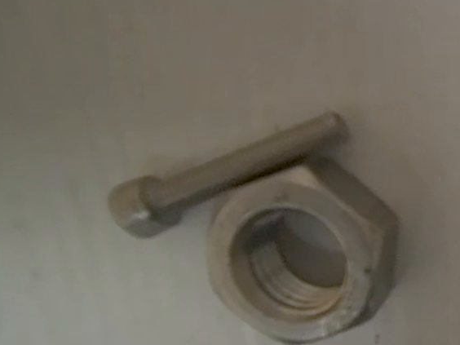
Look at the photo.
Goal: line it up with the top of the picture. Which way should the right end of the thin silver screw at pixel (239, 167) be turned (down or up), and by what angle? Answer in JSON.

{"turn": "down", "degrees": 23}

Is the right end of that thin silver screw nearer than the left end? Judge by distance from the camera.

Yes

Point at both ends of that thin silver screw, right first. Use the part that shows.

(344, 122) and (114, 219)

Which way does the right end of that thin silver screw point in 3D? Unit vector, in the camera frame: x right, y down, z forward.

[0.78, -0.39, -0.49]

